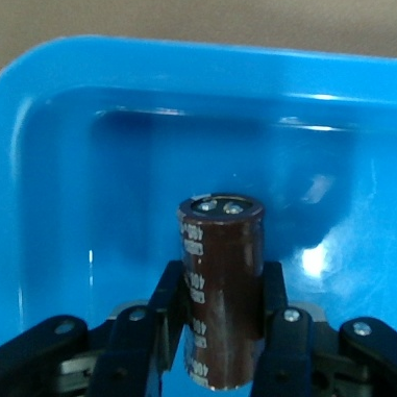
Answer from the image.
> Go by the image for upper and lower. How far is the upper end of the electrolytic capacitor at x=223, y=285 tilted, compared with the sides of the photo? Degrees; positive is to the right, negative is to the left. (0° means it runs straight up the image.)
-4
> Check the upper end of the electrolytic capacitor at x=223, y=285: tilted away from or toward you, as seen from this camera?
toward
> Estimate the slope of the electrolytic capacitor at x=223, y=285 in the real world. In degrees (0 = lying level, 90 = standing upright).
0°
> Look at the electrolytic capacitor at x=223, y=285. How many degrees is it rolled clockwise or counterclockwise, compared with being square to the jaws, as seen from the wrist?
1° CCW
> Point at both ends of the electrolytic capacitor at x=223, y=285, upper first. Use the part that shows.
x=218, y=193 and x=230, y=389
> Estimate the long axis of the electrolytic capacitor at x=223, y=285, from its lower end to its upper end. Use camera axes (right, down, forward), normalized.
x=-0.07, y=-0.95, z=-0.29
